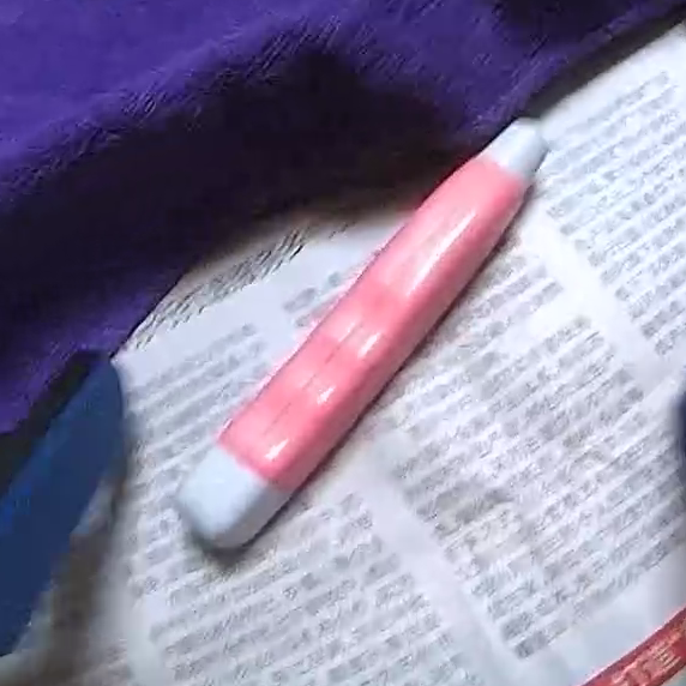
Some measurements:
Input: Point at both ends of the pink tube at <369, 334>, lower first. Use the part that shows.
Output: <196, 535> and <538, 126>
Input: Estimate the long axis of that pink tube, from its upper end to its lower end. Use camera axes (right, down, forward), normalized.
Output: x=-0.63, y=0.76, z=-0.16
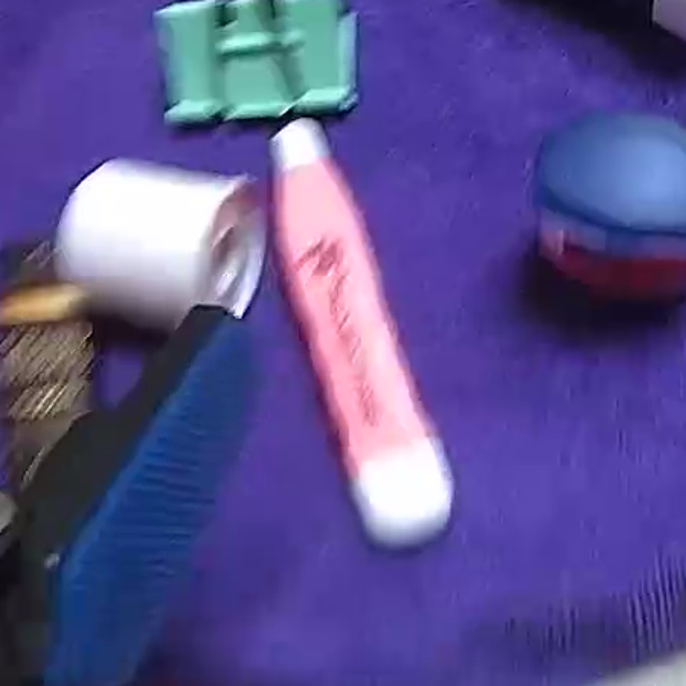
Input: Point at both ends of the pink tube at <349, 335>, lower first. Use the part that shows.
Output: <421, 543> and <289, 122>
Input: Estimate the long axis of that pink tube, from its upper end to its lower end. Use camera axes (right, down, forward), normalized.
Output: x=0.26, y=0.88, z=-0.39
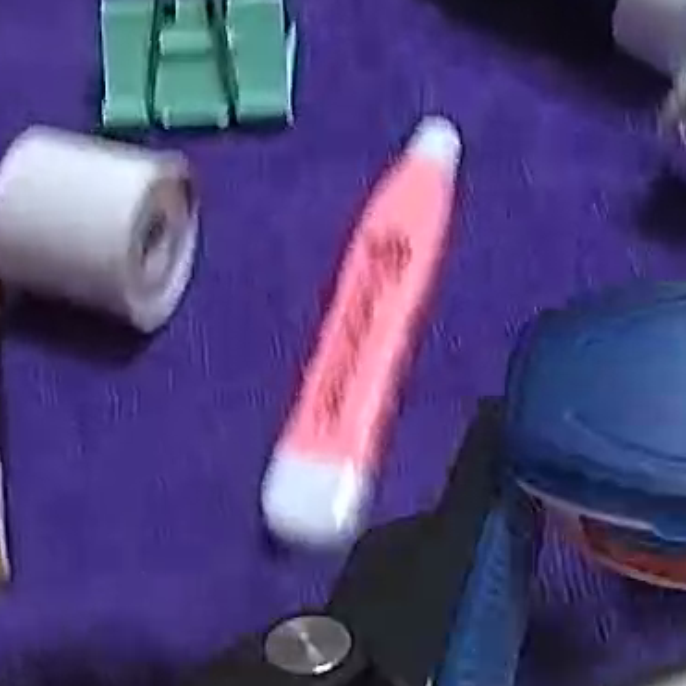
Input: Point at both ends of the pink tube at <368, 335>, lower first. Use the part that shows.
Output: <304, 551> and <439, 119>
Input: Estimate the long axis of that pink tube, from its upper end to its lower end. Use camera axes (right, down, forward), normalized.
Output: x=-0.28, y=0.83, z=-0.47
